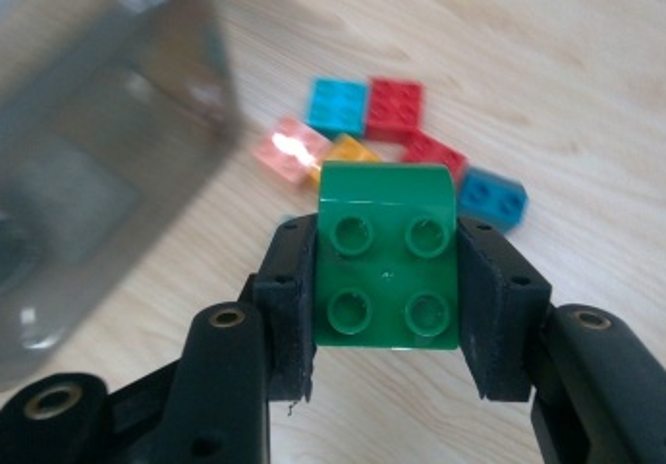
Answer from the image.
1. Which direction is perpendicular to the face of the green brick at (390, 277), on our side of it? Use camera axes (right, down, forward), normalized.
[-0.05, -0.02, -1.00]
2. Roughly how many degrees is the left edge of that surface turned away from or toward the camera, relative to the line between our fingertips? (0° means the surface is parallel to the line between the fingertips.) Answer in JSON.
{"direction": "away", "degrees": 2}
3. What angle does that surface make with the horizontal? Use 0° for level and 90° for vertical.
18°
